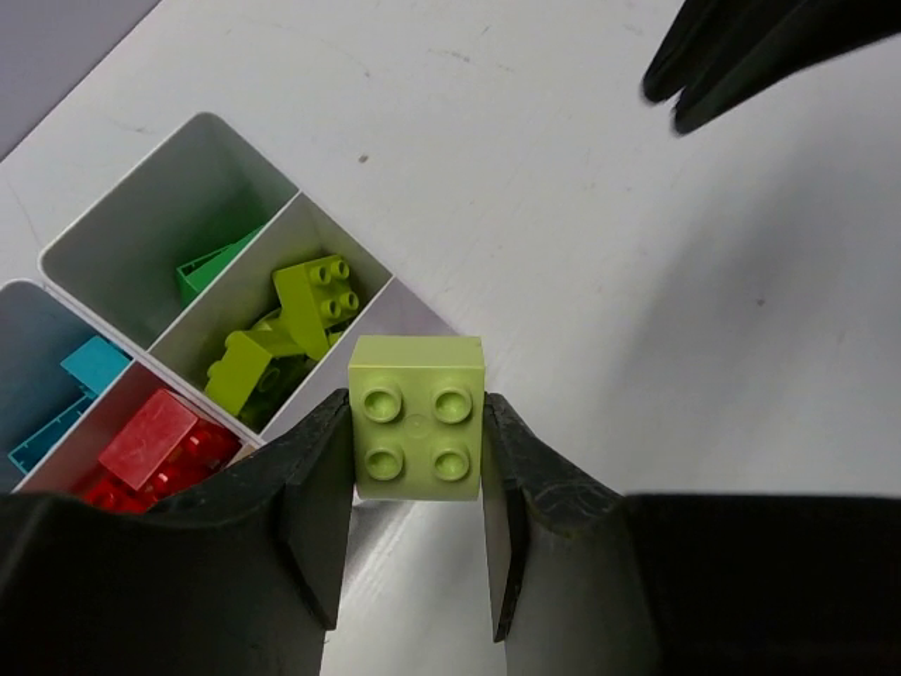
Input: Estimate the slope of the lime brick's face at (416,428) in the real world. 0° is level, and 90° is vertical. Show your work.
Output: Normal (right, down, forward): (0.01, 0.33, -0.94)
Up: (0.01, -0.32, -0.95)
Result: 38 degrees
